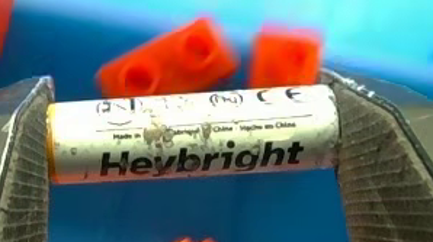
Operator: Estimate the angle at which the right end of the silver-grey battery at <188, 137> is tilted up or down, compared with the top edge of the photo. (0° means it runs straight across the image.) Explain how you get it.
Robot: Ends: right <338, 126>; left <47, 146>
Result: up by 4°
